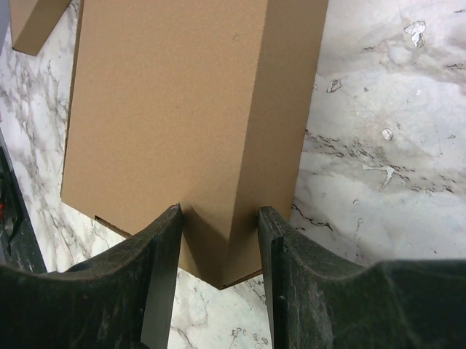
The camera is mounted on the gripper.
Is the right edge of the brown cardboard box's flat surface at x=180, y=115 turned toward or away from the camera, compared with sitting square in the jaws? Toward.
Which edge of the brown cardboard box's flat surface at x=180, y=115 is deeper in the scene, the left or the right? Left.
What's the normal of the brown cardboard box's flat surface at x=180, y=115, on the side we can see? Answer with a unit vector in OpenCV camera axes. (-0.61, -0.02, -0.79)
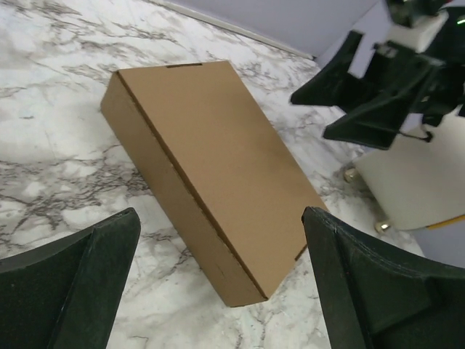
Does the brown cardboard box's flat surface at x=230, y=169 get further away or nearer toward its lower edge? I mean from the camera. Nearer.
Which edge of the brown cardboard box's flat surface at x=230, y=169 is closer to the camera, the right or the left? Left.
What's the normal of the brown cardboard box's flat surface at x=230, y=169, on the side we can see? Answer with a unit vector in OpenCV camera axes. (0.60, -0.44, -0.67)
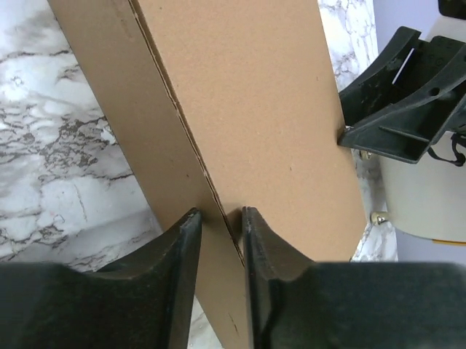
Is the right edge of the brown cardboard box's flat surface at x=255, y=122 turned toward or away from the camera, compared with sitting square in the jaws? Away.
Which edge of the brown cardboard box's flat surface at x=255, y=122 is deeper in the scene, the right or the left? Right.
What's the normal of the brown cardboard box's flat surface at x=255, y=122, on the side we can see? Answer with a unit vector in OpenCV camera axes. (0.74, -0.05, -0.67)
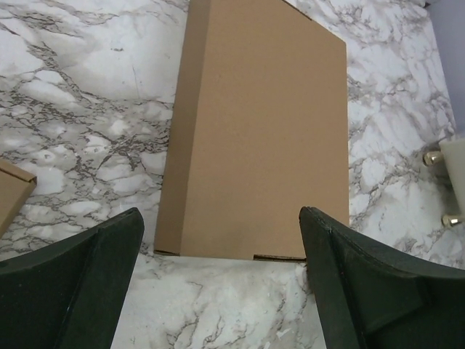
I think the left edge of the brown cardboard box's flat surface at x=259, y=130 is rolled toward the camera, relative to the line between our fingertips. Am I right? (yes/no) Yes.
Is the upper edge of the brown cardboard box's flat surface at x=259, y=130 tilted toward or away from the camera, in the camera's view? Away.
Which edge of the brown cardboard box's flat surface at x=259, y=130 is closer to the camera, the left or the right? Left.
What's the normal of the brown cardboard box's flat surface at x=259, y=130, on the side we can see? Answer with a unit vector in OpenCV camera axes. (0.53, -0.17, -0.83)
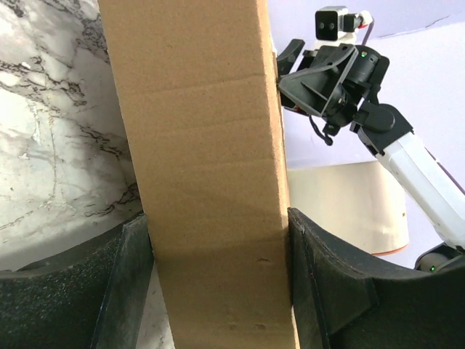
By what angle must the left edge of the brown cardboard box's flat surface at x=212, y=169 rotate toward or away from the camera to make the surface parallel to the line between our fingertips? Turn it 7 degrees toward the camera.
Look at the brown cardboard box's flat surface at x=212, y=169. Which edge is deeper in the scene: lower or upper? Lower.
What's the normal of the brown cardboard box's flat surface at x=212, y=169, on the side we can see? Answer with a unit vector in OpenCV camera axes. (-0.13, 0.20, -0.97)
